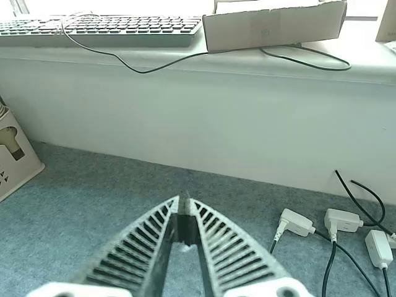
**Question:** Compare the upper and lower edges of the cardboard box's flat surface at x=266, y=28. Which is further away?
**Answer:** the lower edge

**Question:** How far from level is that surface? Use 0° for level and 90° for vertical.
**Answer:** 90°

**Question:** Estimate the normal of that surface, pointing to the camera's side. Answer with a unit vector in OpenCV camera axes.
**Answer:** (-0.08, 0.64, -0.76)

